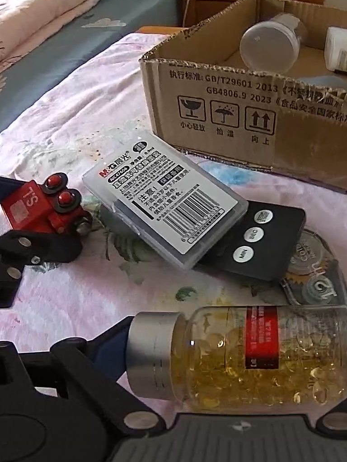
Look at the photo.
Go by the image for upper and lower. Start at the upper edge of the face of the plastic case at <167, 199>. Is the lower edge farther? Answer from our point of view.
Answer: No.
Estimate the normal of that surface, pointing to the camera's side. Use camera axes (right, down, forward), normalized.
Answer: [-0.04, -0.47, -0.88]
